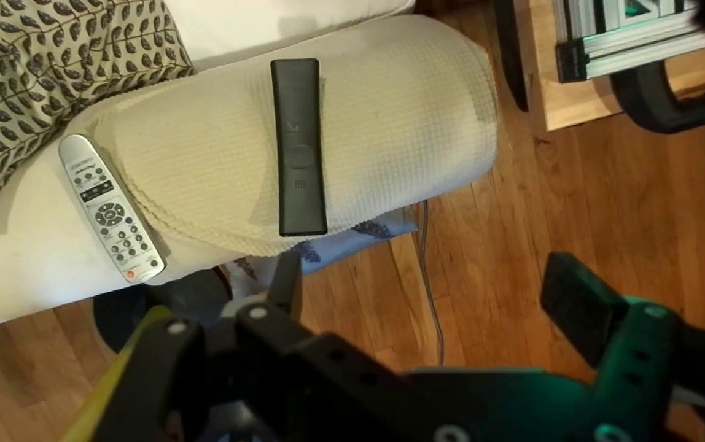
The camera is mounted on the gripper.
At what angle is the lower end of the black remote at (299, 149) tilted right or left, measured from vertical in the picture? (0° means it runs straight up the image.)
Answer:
right by 2 deg
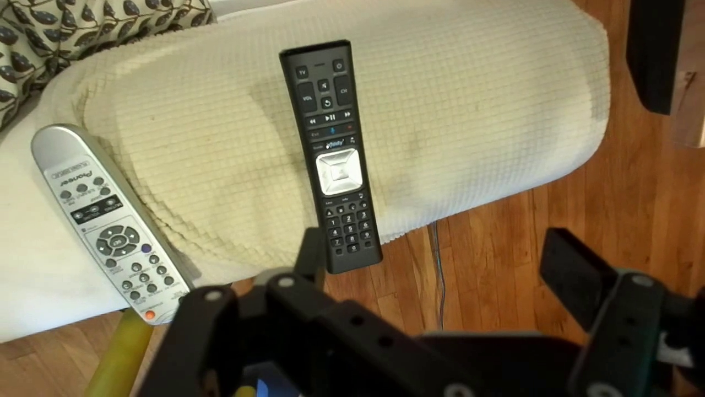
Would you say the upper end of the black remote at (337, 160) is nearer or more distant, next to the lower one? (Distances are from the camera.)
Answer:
nearer
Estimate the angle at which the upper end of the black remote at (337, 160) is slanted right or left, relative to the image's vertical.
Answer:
left by 11 deg
